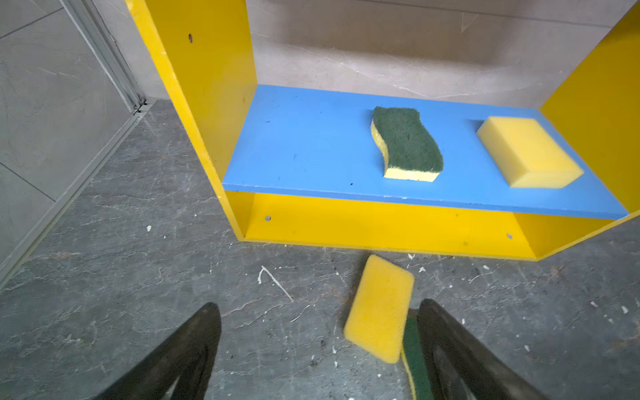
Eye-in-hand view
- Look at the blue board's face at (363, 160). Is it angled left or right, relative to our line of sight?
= Right
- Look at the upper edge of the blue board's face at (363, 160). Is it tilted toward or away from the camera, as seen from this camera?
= Away from the camera
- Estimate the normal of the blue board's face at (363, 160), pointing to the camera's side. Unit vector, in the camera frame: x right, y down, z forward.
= x=0.08, y=-0.56, z=-0.82
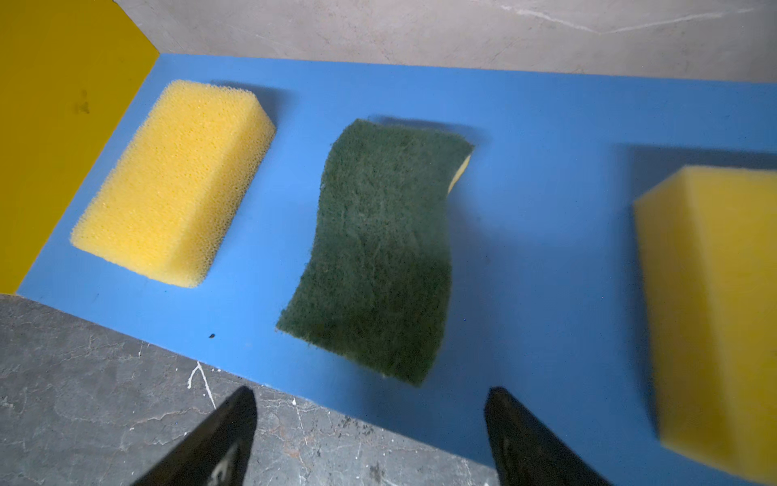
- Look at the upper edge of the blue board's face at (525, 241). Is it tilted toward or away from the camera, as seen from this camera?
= Away from the camera
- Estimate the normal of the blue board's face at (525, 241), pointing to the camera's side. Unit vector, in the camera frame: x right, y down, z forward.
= x=-0.10, y=-0.33, z=-0.94
